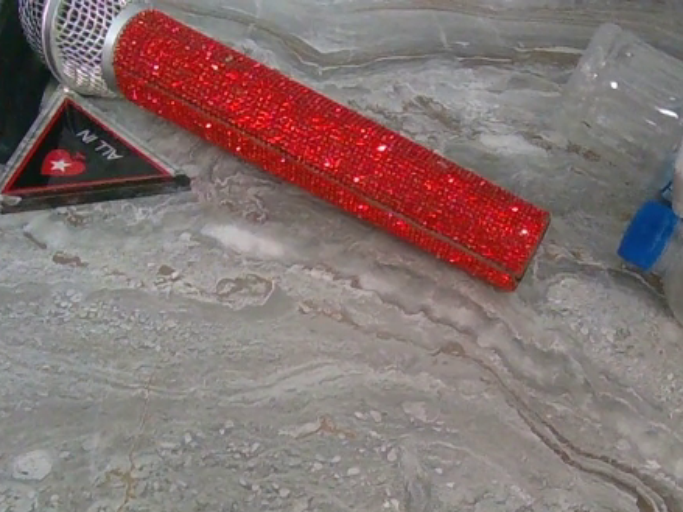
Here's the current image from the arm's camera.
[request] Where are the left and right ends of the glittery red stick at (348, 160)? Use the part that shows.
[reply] (117, 38) and (531, 258)
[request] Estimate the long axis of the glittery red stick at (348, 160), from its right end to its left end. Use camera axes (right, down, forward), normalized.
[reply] (-0.87, -0.44, 0.21)
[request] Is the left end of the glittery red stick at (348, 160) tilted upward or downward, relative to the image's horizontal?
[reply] Upward.
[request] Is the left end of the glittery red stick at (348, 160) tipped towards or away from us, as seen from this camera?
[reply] Away from us.
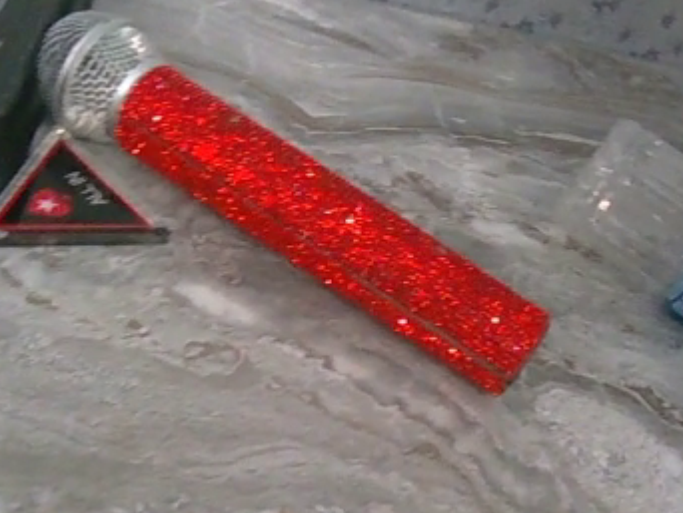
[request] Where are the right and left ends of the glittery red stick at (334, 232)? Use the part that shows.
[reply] (526, 360) and (127, 95)
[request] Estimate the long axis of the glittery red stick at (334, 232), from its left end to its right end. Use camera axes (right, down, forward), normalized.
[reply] (0.83, 0.55, -0.14)
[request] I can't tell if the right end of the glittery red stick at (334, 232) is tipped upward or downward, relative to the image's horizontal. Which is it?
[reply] Downward.
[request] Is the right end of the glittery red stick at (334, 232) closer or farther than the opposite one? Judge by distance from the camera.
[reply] Closer.
